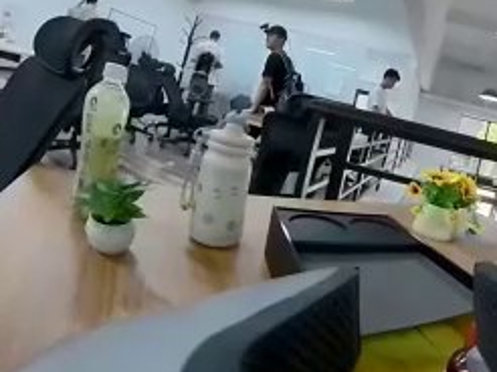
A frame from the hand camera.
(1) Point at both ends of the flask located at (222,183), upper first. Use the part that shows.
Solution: (233,122) and (213,246)
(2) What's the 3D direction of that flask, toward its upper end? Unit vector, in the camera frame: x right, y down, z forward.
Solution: (0.15, -0.98, -0.12)
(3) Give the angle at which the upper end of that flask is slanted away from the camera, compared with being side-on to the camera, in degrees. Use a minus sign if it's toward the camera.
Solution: -7
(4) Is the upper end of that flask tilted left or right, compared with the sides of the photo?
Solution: Right.
